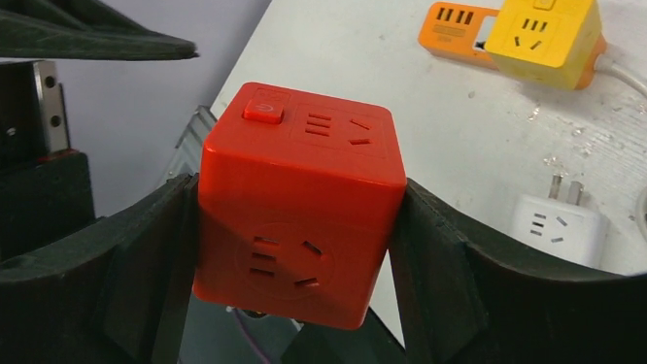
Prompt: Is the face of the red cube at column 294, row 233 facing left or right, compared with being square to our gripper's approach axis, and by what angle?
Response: Left by 5°

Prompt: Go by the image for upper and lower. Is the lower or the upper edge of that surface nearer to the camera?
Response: The upper edge

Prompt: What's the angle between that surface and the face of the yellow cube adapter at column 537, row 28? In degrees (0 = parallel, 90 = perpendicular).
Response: 50°

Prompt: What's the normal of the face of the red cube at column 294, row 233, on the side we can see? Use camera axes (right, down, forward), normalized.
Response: [-0.02, 0.50, -0.87]

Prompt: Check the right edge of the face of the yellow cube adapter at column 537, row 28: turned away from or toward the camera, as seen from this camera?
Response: Toward the camera

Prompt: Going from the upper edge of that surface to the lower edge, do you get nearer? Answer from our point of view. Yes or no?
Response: Yes

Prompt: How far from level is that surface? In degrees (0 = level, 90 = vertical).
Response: 1°

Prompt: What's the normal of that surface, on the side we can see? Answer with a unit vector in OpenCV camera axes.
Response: [-0.60, -0.12, -0.79]

